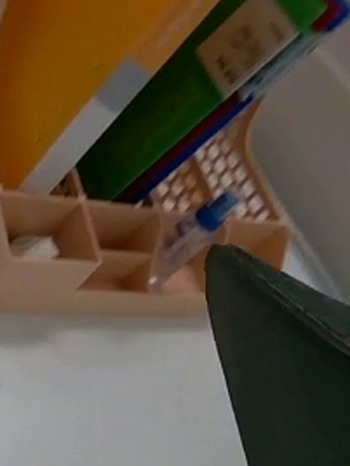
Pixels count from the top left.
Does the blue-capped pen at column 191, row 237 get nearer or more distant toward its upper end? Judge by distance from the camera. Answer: nearer
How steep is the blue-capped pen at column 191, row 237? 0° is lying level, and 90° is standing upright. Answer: 88 deg
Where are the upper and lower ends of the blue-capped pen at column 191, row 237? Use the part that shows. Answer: column 234, row 191 and column 149, row 283
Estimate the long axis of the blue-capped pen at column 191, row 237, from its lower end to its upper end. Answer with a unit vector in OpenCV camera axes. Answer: x=0.50, y=-0.57, z=-0.65
